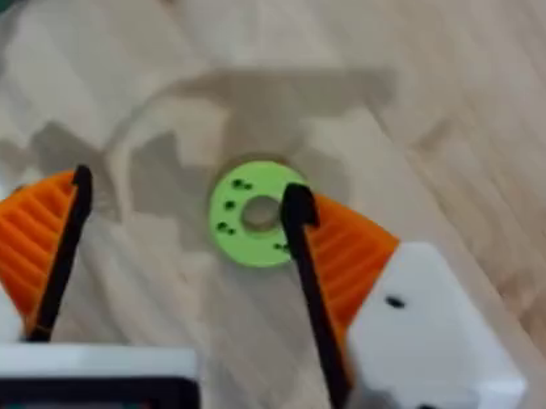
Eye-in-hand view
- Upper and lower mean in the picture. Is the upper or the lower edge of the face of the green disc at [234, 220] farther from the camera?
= lower
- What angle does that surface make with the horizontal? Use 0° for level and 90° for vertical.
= 1 deg
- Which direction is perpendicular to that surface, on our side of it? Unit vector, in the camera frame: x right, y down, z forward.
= x=0.11, y=0.23, z=-0.97
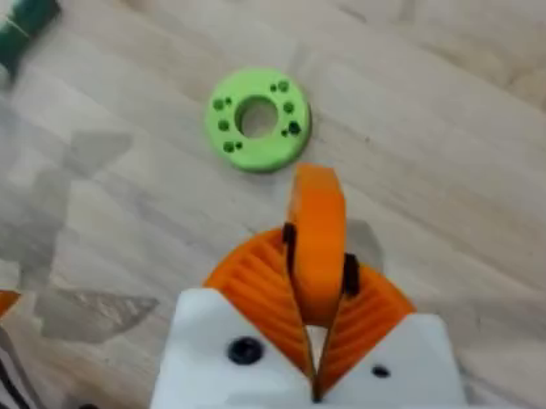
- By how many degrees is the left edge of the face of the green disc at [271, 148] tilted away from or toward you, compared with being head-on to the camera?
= 9 deg away
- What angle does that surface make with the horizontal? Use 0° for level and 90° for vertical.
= 0 deg
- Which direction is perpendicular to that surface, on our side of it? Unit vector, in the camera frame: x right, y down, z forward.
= x=-0.16, y=-0.15, z=-0.98
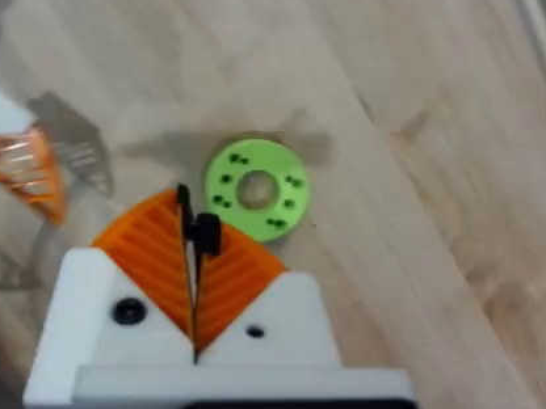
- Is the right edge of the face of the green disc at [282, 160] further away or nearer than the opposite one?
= further away
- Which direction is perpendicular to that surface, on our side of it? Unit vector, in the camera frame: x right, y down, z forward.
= x=0.20, y=0.15, z=-0.97
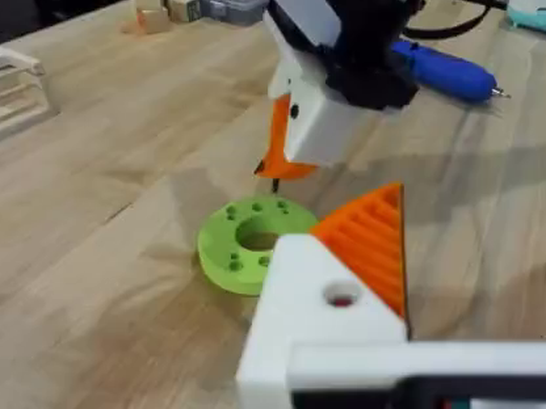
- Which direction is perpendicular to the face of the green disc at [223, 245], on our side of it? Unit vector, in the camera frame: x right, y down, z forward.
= x=-0.04, y=-0.74, z=-0.67
